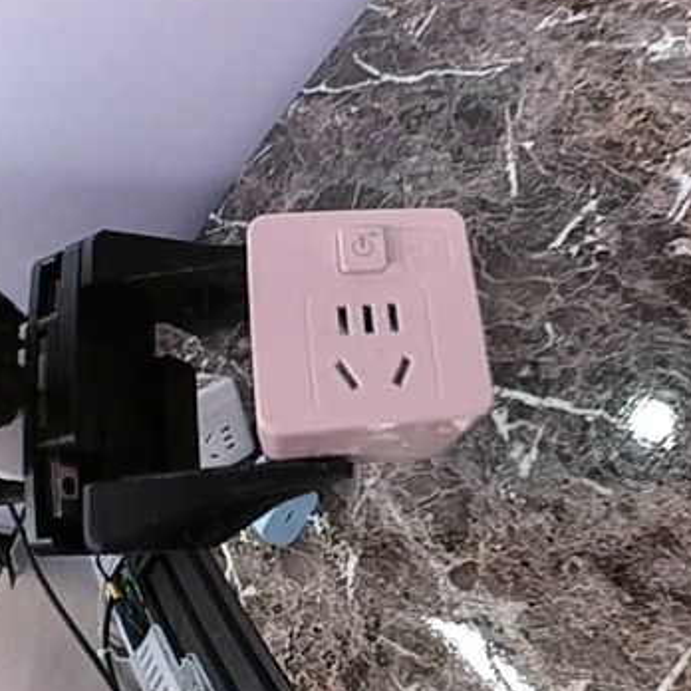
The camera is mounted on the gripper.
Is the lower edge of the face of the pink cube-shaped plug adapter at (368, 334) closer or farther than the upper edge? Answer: closer
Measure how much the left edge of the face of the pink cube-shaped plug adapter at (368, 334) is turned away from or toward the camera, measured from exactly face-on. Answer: toward by 6 degrees
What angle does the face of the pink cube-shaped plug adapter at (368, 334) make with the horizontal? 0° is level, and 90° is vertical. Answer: 48 degrees
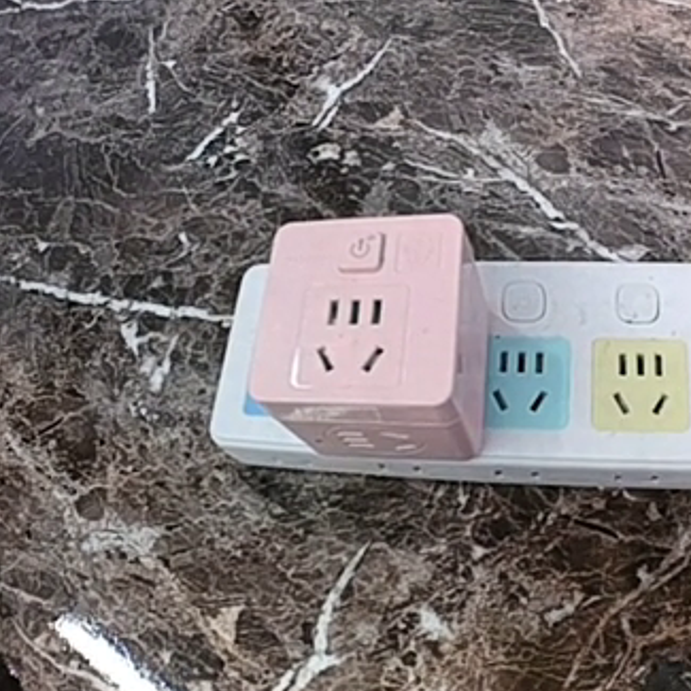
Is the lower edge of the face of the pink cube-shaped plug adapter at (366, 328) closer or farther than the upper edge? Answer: closer
